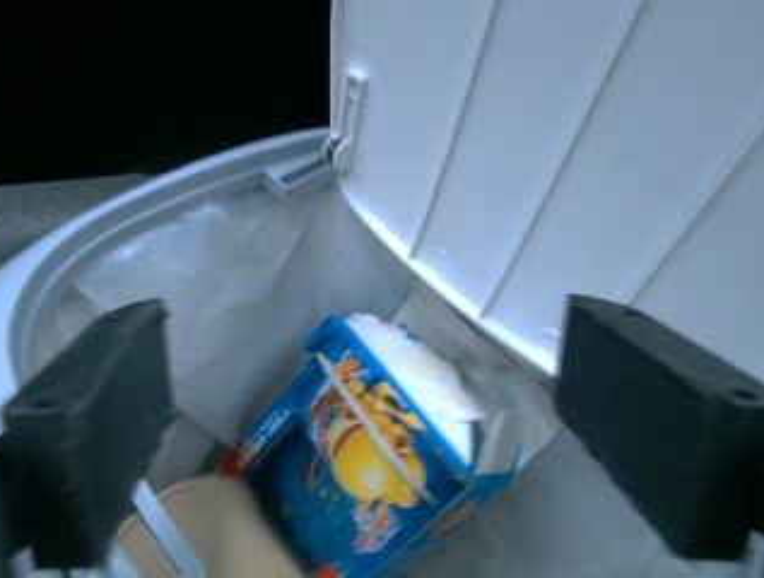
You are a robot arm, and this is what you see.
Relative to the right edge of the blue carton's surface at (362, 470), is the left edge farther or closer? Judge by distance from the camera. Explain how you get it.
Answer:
Normal (right, down, forward): [-0.50, -0.04, -0.86]
Result: Farther.
